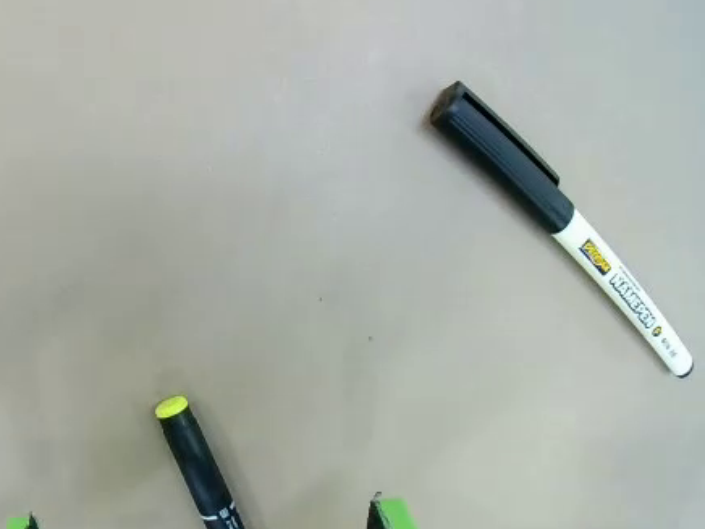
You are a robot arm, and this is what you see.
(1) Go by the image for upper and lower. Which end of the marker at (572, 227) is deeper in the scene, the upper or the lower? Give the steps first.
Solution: Ends: upper (439, 95); lower (686, 375)
Axis, lower to upper (right, down, forward): [-0.75, -0.57, -0.33]
Result: lower
